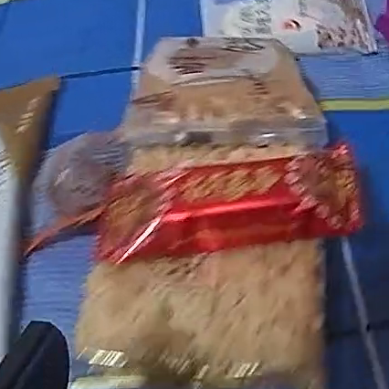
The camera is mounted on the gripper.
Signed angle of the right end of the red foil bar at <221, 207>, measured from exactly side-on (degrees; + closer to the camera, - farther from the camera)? 6
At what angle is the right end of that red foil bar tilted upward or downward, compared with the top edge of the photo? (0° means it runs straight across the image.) 8° up
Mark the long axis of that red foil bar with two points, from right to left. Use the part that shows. <360, 187> and <82, 227>
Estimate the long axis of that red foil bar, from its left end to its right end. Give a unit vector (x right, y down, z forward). [0.98, -0.14, -0.15]
